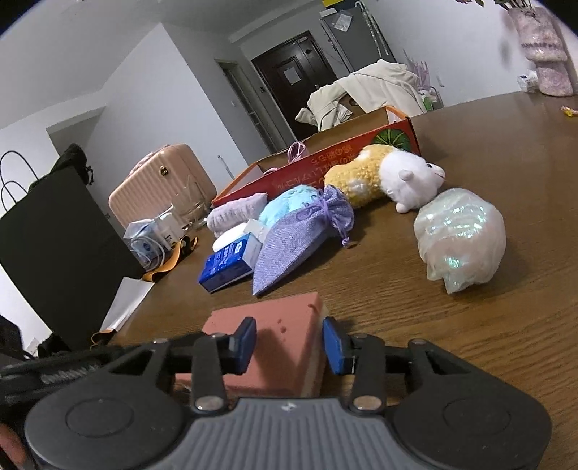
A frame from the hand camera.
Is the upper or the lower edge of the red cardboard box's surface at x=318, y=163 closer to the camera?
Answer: upper
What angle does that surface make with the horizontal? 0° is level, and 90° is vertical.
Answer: 89 deg
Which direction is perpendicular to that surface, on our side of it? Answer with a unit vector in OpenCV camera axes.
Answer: (-0.20, 0.54, -0.82)
